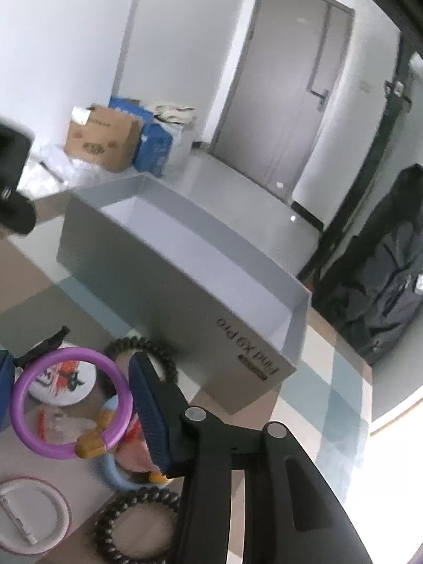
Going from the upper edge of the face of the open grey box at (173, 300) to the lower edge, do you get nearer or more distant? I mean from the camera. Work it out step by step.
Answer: Normal (right, down, forward): (-0.35, 0.39, -0.85)
Result: More distant.
